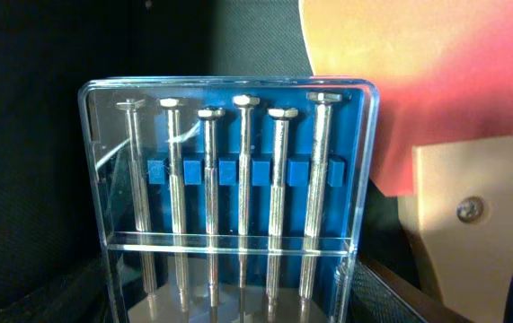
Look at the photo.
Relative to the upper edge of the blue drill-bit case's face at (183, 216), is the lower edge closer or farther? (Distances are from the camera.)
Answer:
Farther.
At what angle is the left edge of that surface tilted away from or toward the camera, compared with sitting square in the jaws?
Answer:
Away by 2°.
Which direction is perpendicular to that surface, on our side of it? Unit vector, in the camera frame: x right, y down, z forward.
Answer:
(0.07, 0.27, -0.96)
